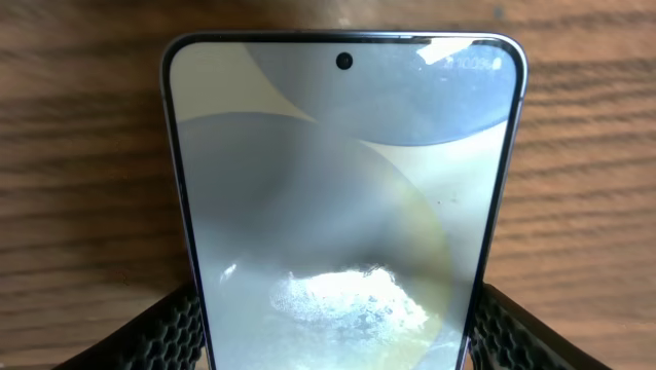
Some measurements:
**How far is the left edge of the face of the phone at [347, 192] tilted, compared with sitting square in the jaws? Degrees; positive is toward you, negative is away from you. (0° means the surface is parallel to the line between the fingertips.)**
3

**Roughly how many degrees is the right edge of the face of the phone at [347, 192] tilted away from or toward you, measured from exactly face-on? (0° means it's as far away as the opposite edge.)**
6° away

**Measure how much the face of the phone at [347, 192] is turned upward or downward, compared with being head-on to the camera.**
23° down

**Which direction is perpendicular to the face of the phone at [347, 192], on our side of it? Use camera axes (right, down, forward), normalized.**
[0.05, 0.36, -0.93]

